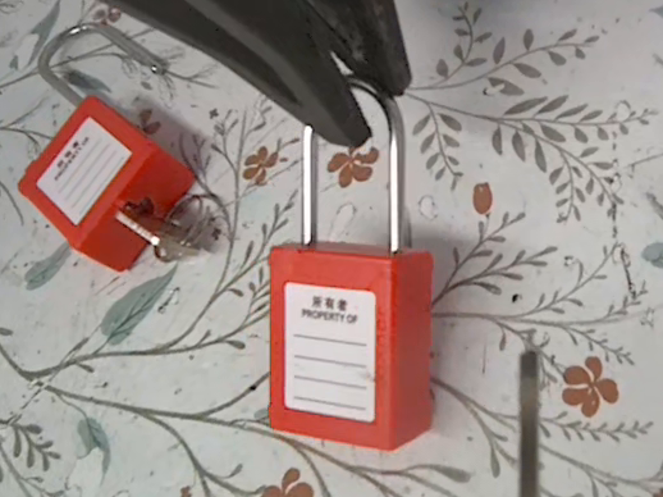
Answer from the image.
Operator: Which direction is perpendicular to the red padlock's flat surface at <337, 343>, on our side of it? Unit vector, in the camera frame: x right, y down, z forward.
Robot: (-0.55, 0.05, -0.83)
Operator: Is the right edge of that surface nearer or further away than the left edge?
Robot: Nearer
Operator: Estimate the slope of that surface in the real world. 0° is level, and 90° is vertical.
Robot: 25 deg
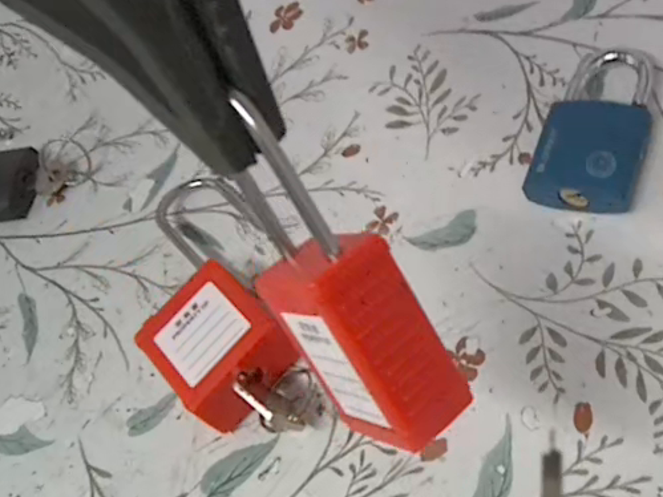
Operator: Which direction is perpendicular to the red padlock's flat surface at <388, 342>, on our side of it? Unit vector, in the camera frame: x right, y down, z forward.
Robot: (0.42, 0.04, -0.91)
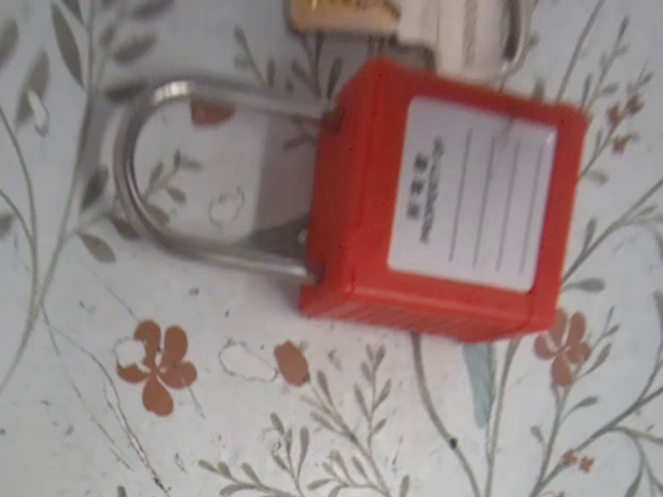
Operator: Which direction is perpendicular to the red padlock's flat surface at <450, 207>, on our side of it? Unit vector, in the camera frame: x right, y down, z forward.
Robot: (0.43, -0.22, -0.87)
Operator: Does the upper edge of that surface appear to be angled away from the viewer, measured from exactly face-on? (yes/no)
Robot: Yes
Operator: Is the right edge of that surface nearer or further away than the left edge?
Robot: Further away
